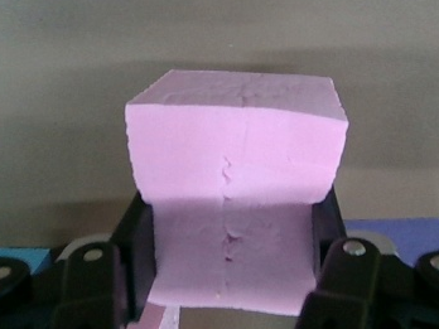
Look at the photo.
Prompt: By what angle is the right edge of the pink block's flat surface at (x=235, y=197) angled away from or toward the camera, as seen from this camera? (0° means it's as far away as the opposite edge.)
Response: 6 degrees toward

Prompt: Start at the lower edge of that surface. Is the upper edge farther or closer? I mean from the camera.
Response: closer

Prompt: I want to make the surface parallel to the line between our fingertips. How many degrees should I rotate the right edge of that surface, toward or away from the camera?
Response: turn it 3 degrees away from the camera

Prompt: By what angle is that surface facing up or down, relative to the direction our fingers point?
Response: 1 degree down

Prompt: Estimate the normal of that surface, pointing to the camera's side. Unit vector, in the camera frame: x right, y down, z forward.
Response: [-0.13, 0.39, -0.91]

